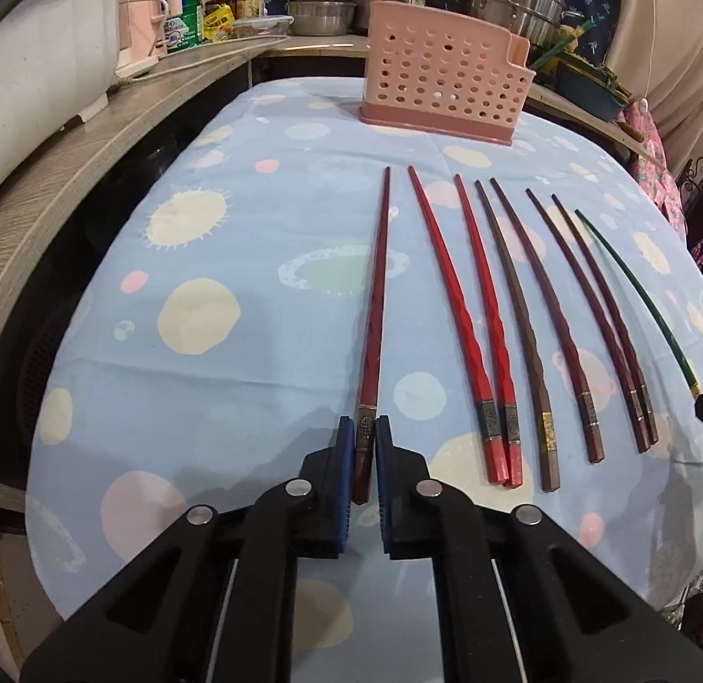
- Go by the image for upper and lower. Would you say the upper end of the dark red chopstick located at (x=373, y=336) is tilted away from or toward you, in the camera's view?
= away from me
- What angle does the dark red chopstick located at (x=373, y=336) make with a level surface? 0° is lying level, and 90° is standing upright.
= 1 degree
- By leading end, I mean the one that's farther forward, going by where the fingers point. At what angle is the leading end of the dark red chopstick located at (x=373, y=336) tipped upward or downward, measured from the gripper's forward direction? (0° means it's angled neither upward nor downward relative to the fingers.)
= upward by 44 degrees
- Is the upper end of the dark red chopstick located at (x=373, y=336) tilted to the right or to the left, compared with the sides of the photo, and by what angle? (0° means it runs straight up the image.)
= to the right by 5 degrees
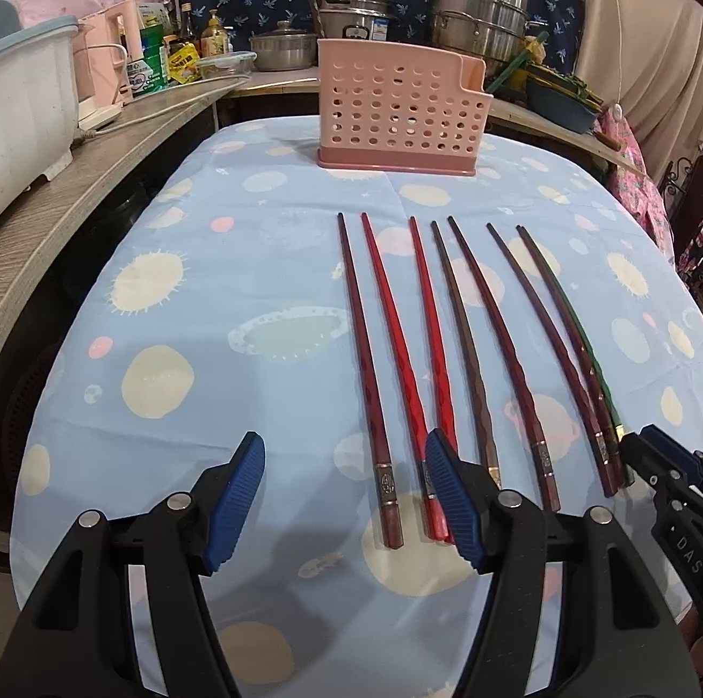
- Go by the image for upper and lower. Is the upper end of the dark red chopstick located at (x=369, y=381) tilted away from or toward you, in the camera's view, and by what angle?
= away from me by 37 degrees
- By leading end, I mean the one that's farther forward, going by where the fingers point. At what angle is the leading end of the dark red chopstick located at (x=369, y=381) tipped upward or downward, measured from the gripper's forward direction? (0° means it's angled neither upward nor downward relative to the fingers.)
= upward by 40 degrees
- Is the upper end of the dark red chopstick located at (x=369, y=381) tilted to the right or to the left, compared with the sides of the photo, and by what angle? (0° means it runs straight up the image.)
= to the left by 9 degrees
